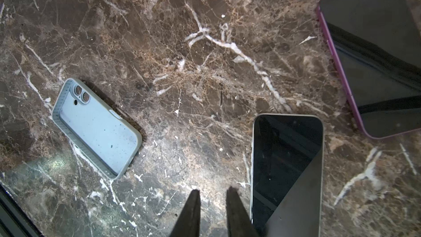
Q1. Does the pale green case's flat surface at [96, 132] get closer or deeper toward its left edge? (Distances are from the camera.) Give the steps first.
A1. Normal (right, down, forward): (-0.24, 0.04, -0.97)
Result: Deeper.

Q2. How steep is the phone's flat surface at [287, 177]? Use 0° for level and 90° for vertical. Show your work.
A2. Normal (right, down, forward): (-0.31, 0.05, -0.95)
Up: (-0.23, 0.03, -0.97)
Result: 5°.

